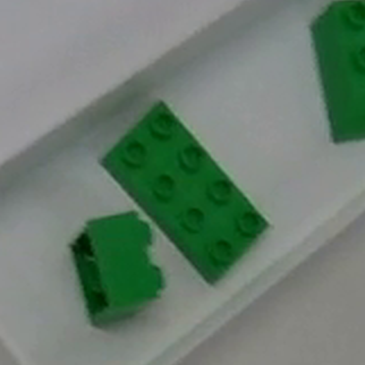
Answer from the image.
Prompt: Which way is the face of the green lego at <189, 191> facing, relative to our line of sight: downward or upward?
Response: upward

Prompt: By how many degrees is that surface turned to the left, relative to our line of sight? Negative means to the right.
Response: -18

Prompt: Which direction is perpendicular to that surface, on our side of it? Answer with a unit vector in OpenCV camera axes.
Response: x=0.30, y=-0.27, z=-0.92

